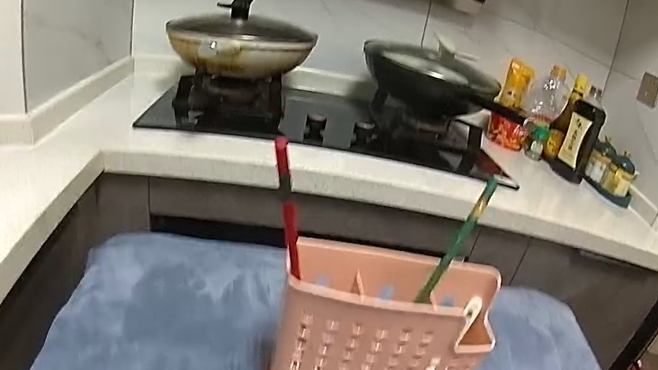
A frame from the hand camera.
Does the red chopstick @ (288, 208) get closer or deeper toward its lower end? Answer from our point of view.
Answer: deeper
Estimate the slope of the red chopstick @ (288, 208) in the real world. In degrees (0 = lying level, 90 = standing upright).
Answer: 76°
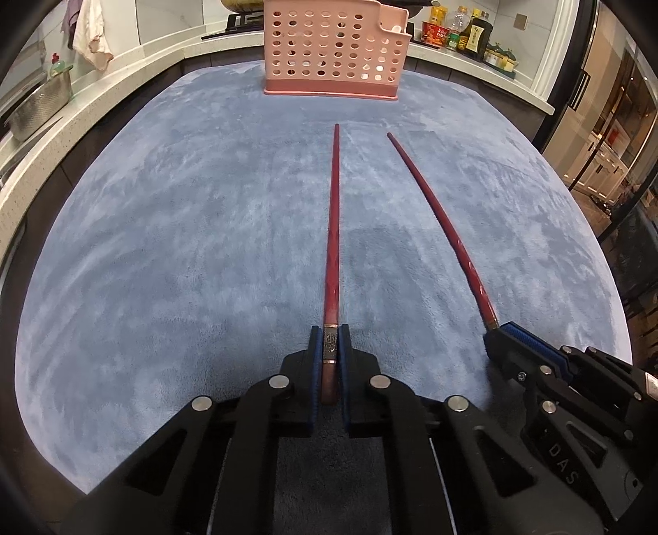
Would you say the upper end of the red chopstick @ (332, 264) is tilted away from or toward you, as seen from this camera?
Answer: away from me
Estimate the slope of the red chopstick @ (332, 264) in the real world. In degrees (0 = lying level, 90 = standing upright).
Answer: 1°
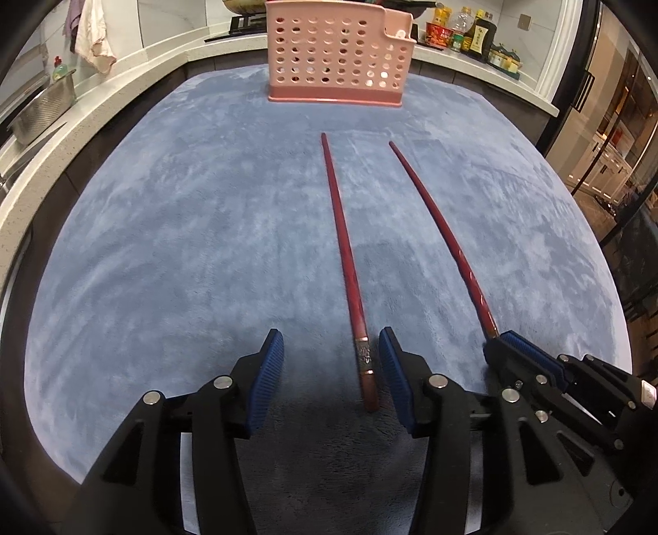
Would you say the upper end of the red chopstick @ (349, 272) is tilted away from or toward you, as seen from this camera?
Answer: away from me
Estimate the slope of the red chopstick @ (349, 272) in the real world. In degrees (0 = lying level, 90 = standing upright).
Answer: 1°
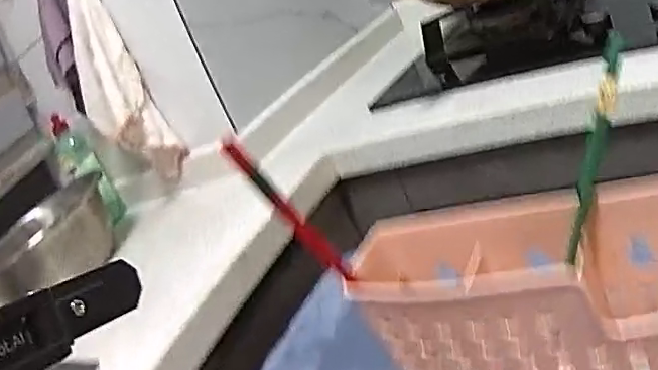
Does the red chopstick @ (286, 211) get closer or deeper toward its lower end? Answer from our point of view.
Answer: deeper
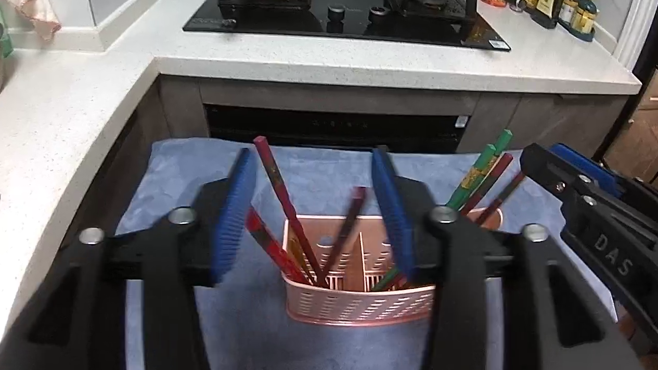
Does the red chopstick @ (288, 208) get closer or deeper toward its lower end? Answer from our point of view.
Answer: deeper
